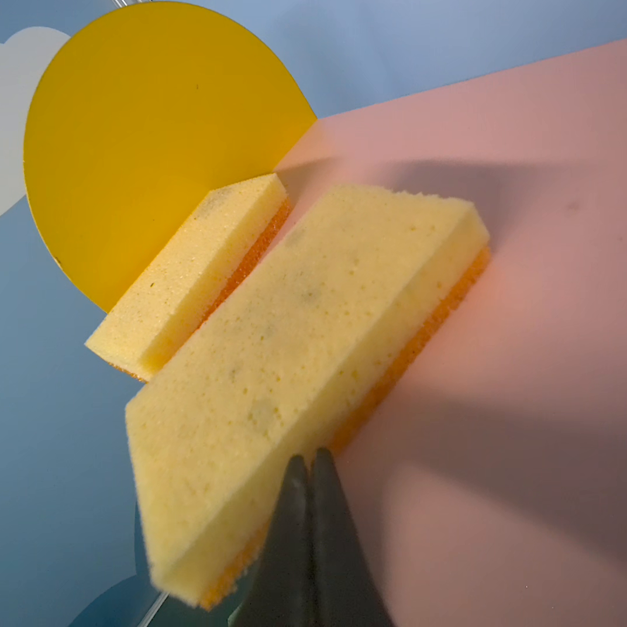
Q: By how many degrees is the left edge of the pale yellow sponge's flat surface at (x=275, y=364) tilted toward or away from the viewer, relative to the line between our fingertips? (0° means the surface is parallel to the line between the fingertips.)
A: 33 deg away
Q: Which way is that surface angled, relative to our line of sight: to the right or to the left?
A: Left
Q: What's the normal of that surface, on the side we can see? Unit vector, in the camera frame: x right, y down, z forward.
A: x=-0.53, y=-0.59, z=-0.61
